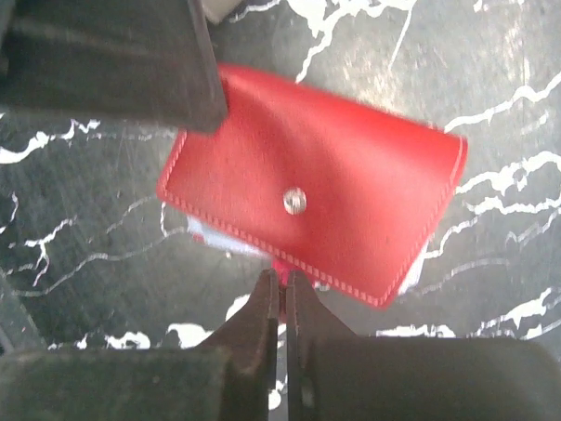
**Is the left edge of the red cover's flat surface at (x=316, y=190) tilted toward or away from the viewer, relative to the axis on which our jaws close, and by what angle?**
Away by 5°

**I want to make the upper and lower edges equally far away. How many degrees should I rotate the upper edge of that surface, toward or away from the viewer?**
Turn it away from the viewer by 7°

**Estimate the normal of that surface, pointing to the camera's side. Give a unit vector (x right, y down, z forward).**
[-0.10, 0.16, -0.98]

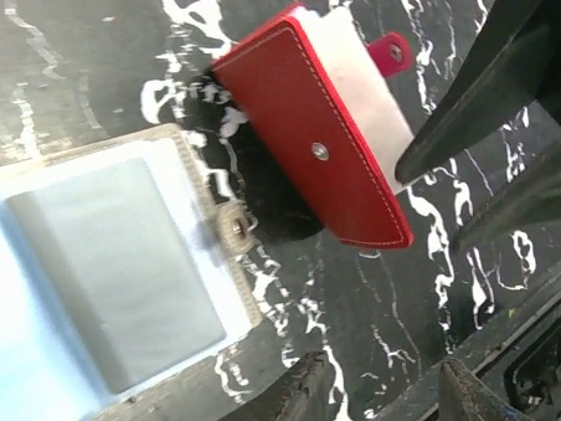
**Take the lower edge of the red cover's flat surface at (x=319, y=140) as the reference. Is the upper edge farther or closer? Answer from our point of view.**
Closer

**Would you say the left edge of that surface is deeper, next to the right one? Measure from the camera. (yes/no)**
Yes

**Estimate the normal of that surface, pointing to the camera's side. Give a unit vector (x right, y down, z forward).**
[-0.67, 0.57, -0.48]

